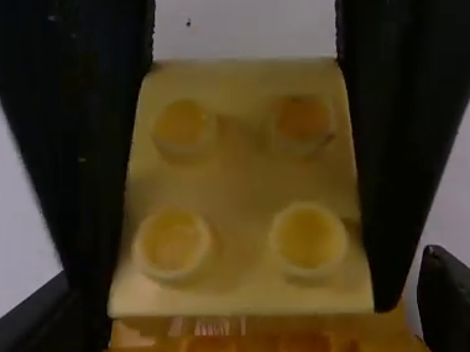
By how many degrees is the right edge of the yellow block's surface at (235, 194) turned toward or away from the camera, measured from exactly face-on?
3° toward.

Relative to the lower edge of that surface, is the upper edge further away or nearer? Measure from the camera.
Further away.

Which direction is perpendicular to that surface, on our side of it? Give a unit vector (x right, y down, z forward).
(-0.05, -0.35, -0.94)

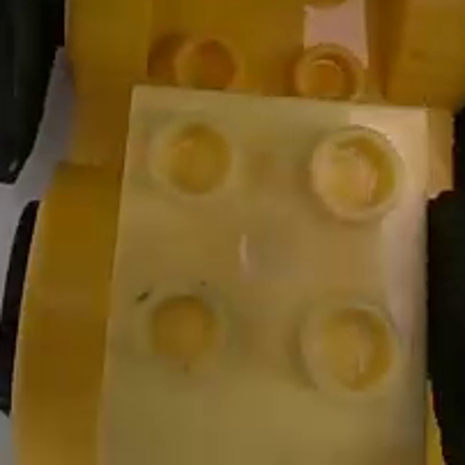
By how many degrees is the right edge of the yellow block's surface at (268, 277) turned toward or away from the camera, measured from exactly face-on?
5° away.

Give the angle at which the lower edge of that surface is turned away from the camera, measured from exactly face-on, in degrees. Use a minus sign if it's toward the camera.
5

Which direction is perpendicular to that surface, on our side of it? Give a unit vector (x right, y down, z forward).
(0.04, 0.05, -1.00)

